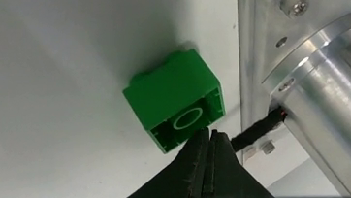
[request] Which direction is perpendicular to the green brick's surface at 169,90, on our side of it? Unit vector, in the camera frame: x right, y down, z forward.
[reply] [-0.19, -0.43, -0.88]
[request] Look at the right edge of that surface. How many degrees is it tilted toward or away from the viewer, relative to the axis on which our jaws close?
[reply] 3° toward.
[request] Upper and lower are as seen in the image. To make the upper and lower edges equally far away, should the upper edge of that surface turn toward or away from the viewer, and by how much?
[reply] Turn it 27° toward the viewer.
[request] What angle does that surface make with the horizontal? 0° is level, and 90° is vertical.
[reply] 89°.
